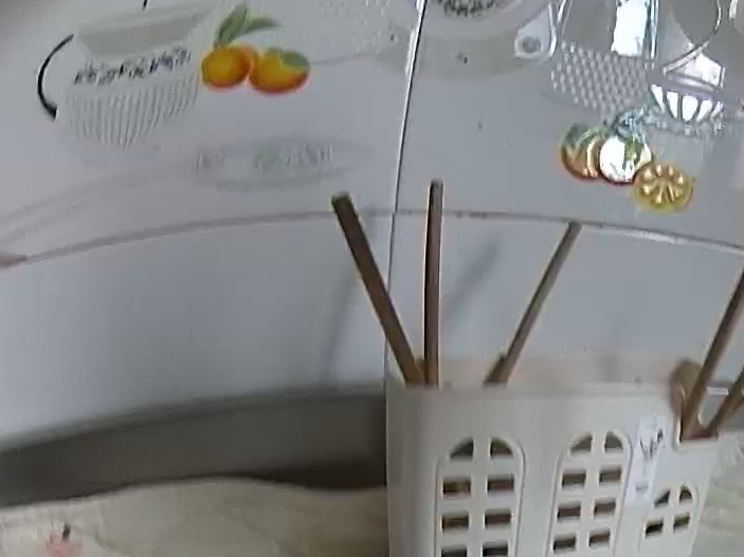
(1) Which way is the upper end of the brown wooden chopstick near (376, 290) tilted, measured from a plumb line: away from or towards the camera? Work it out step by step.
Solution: Ends: upper (338, 194); lower (417, 387)
Axis, lower to upper (right, down, forward): (-0.37, -0.86, -0.35)
Up: (0.02, -0.99, -0.11)
Result: towards
